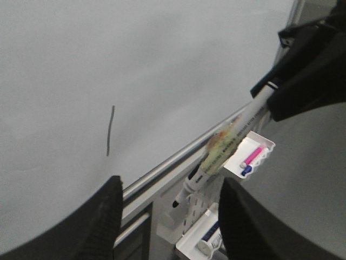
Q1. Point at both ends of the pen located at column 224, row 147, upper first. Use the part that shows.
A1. column 276, row 85 and column 173, row 207

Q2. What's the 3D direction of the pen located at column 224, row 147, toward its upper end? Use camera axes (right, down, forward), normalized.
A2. x=0.60, y=-0.77, z=-0.22

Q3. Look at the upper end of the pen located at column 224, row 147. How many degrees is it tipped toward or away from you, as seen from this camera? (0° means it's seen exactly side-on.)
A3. toward me by 9°

